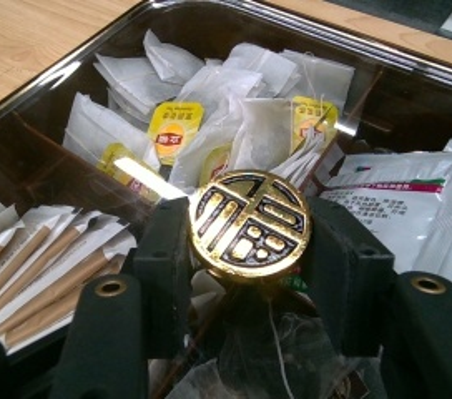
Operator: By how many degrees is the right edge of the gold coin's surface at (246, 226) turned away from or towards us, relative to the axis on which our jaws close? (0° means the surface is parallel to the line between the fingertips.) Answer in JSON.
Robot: {"direction": "towards", "degrees": 5}
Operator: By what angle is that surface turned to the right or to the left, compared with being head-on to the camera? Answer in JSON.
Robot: {"direction": "none", "degrees": 0}
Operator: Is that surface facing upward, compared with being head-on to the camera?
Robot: Yes
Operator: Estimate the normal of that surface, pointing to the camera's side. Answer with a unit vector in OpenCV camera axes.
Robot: (-0.05, -0.58, -0.81)
